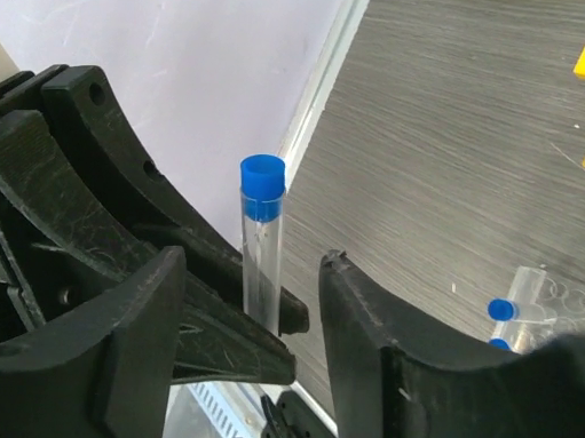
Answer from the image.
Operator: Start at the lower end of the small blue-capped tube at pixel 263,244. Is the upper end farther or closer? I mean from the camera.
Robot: Closer.
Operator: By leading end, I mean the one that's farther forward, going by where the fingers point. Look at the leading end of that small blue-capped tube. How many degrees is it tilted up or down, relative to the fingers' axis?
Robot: 75 degrees up.
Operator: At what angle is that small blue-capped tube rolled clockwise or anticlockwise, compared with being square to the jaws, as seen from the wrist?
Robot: 1 degree clockwise.
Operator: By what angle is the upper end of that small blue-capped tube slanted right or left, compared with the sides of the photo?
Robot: 2 degrees right.
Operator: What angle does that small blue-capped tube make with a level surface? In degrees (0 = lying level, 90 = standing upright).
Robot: 28 degrees.
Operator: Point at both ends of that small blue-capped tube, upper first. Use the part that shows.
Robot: 266,154 and 259,335
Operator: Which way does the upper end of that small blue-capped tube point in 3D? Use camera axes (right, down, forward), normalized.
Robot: [0.06, -0.79, -0.61]
